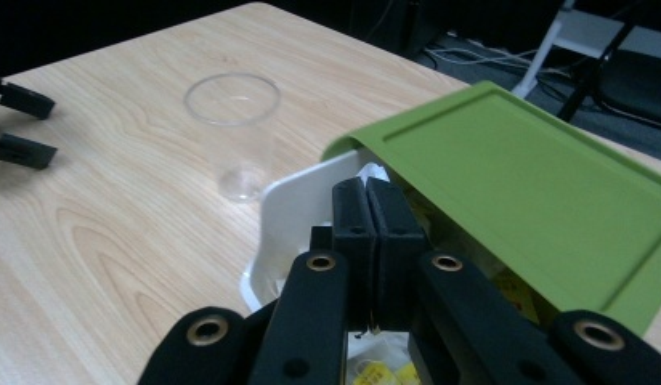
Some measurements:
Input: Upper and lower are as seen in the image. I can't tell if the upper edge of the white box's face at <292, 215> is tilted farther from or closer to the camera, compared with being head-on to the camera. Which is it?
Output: Closer
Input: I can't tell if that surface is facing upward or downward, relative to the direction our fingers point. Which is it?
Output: Down
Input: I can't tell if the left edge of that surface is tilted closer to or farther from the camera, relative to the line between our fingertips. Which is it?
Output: Closer
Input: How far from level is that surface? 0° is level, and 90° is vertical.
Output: 87°
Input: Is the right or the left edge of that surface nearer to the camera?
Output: Left
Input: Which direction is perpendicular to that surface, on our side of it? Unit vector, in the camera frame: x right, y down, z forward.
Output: x=0.52, y=0.61, z=-0.59
